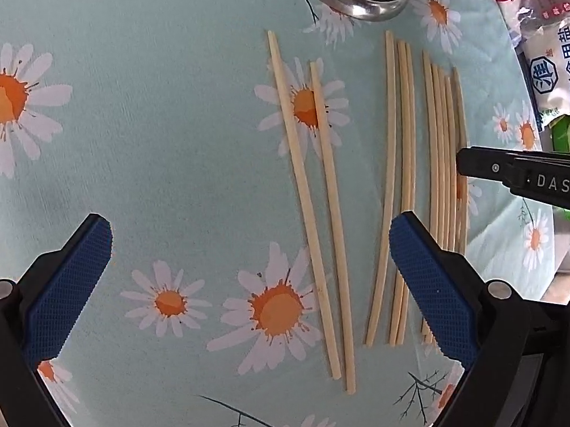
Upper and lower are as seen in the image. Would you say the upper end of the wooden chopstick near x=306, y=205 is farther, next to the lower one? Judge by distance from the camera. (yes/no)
No.
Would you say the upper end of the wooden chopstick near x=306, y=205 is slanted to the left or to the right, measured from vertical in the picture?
To the left.
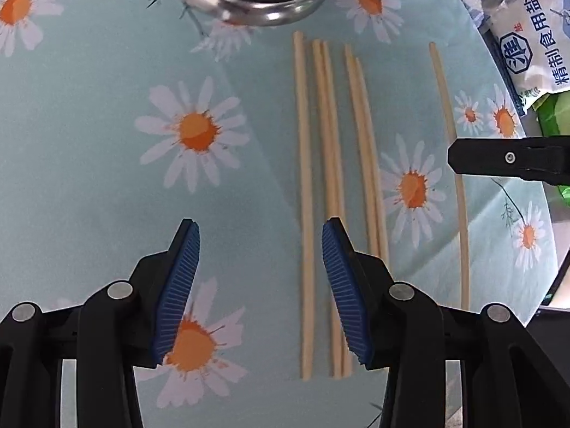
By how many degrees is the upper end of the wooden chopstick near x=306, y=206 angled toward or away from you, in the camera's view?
Away from me by 3 deg.
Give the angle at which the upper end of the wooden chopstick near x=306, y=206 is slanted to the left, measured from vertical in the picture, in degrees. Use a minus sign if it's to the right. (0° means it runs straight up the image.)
2
